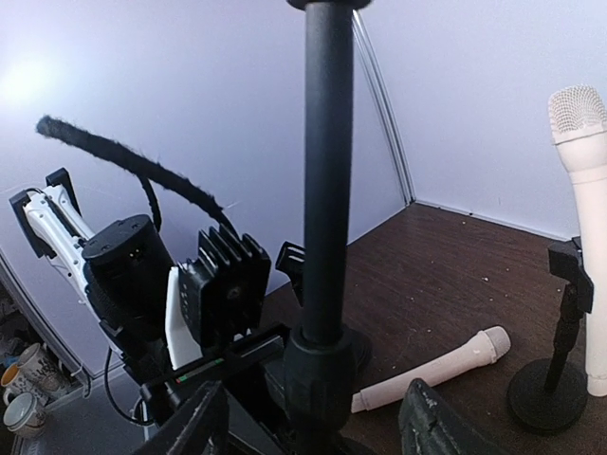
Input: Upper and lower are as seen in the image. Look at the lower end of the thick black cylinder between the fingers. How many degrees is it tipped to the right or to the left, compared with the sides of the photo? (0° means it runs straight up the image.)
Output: 2° left
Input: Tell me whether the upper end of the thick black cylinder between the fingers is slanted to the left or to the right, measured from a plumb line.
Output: Right
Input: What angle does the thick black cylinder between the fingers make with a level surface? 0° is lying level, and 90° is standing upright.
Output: 69°
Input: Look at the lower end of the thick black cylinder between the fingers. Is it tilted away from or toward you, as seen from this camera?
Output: Away
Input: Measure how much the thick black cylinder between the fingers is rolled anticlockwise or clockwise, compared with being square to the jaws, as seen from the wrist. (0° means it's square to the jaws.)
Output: 3° clockwise
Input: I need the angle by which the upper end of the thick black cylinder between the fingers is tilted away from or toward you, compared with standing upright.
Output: 3° away
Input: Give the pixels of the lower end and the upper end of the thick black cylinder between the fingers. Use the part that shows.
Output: (319, 344) and (333, 3)
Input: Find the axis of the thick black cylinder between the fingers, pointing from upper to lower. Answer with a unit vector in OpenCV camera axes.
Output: x=-0.02, y=0.93, z=0.36
